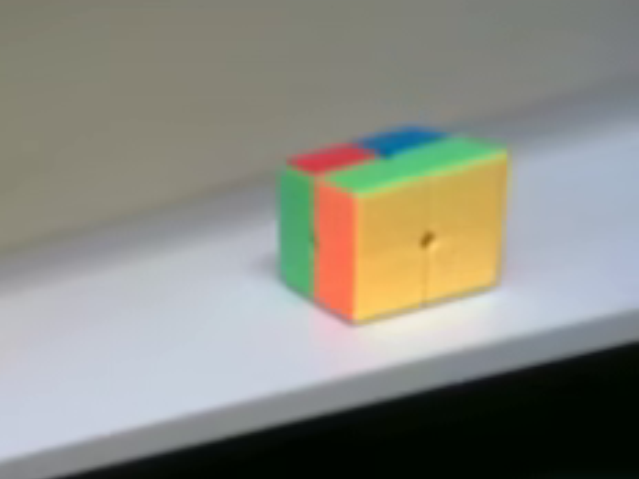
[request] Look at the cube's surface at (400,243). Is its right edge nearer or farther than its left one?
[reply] farther
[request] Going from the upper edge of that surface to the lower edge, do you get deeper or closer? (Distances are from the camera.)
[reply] deeper
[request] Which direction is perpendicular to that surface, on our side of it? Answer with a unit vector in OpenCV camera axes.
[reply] [0.48, 0.33, -0.81]
